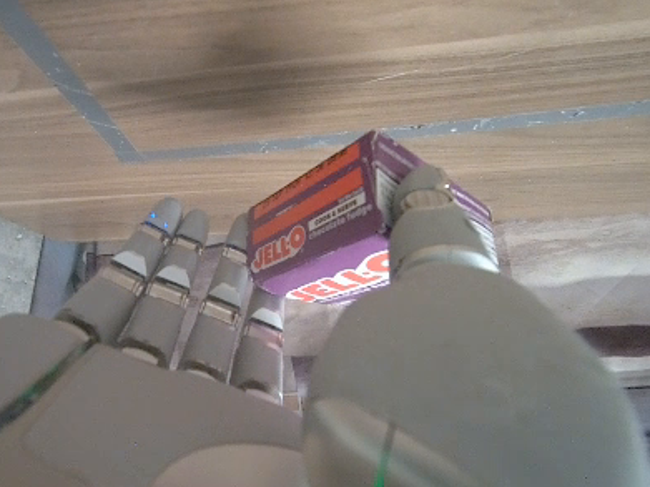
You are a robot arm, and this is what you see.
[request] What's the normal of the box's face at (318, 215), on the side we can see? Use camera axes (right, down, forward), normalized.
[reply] (-0.63, -0.29, -0.72)
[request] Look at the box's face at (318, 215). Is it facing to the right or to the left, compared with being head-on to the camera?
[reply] to the left
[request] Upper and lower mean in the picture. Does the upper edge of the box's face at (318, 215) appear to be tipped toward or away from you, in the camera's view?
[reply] away from me
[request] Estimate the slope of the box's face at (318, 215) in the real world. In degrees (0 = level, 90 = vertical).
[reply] 81°
